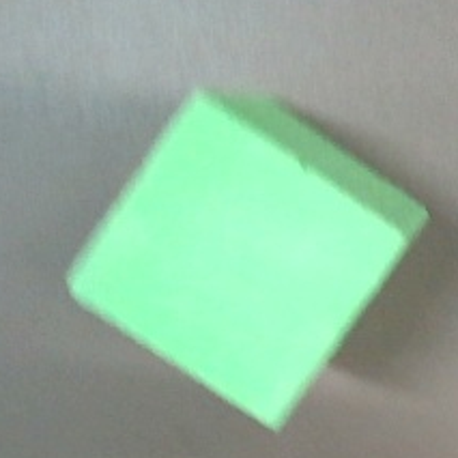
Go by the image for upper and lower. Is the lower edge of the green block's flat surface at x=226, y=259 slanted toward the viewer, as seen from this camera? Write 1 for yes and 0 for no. 0
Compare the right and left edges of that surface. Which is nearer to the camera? Right
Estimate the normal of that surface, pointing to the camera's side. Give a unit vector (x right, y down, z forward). [-0.30, 0.11, -0.95]
